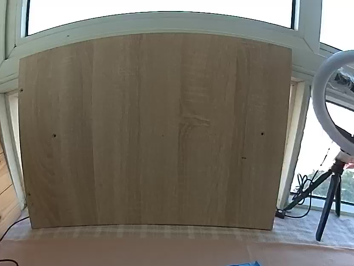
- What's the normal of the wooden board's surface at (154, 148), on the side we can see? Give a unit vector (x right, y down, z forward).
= (-0.01, 0.00, -1.00)
